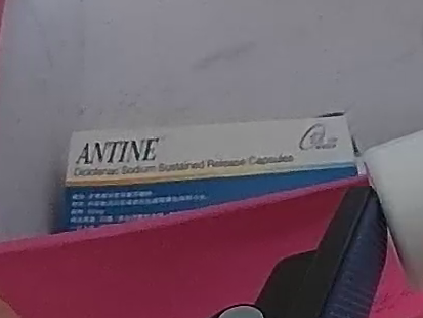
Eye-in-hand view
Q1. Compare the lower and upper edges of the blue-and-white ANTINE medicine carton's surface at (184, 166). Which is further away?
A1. upper

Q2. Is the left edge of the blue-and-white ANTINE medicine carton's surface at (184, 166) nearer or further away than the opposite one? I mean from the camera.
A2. further away

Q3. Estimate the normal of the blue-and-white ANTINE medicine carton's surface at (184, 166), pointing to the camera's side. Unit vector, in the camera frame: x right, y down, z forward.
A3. [-0.15, -0.55, -0.82]

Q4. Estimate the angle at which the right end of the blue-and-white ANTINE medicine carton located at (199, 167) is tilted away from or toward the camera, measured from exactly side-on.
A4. toward by 6°

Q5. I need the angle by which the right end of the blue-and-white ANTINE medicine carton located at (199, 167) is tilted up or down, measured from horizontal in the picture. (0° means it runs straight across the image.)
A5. up by 8°

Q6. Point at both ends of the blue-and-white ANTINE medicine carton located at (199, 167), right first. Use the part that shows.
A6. (355, 143) and (45, 187)

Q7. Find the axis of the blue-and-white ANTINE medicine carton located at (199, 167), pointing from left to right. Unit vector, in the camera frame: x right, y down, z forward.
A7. [0.99, -0.15, -0.07]

